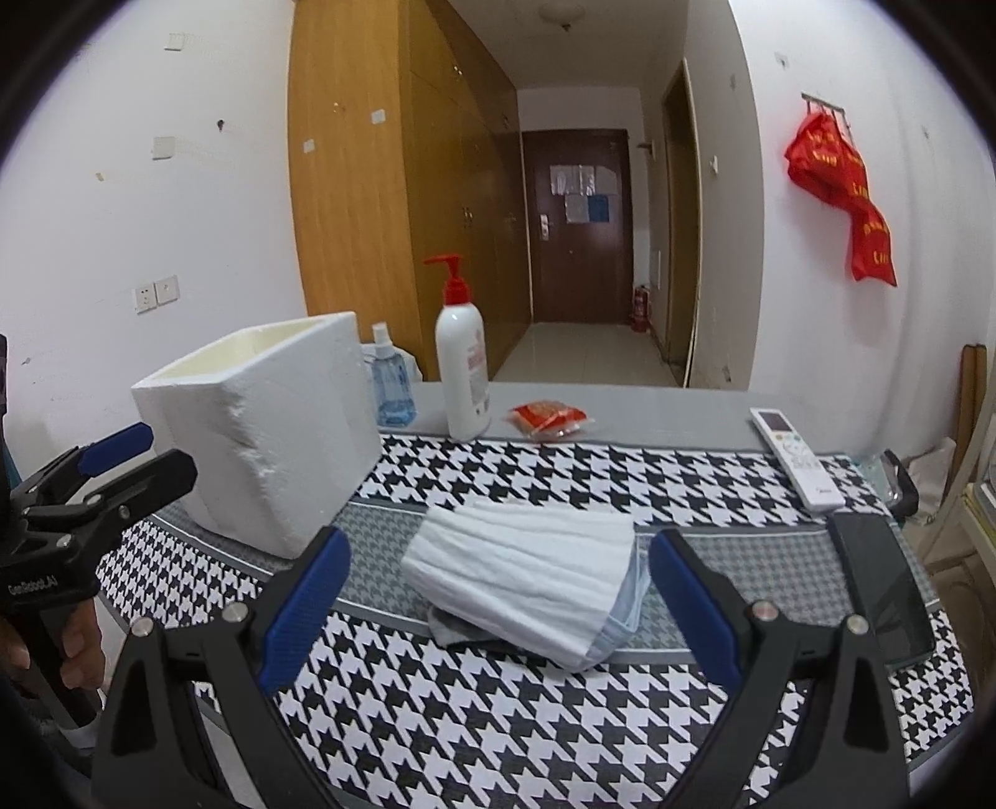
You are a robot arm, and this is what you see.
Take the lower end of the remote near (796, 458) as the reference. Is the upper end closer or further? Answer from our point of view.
Further.
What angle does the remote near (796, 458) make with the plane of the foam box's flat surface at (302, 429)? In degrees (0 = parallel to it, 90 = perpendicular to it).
3°.
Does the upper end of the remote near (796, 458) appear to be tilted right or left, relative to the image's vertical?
Left.
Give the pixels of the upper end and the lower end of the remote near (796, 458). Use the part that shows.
(758, 402) and (829, 517)
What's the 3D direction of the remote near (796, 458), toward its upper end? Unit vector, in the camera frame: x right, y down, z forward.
[0.26, -0.43, 0.86]
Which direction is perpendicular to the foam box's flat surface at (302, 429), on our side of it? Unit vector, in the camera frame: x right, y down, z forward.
[0.98, 0.03, -0.22]
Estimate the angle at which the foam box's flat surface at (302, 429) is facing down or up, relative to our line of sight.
4° down.
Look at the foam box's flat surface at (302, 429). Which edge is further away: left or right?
The right edge.
